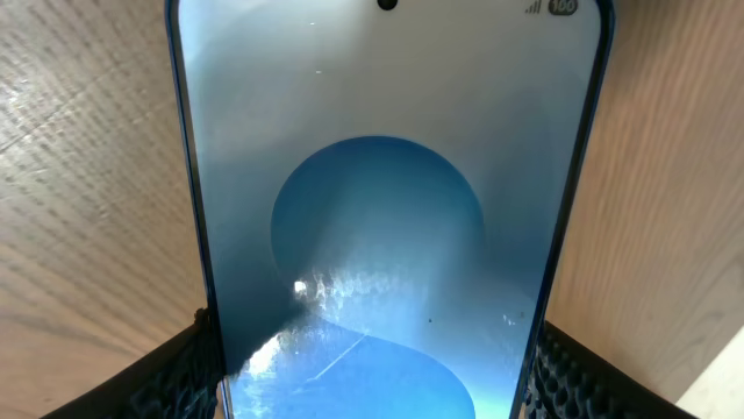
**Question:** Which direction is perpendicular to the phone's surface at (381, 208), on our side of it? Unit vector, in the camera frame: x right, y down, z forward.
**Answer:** x=-0.04, y=0.33, z=-0.94

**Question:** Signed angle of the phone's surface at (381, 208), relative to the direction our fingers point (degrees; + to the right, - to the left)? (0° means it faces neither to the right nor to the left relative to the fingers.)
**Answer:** -2

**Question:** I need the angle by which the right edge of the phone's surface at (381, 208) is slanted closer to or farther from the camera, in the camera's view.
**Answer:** 1 degree closer

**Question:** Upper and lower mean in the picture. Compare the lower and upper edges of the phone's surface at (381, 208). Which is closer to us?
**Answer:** upper

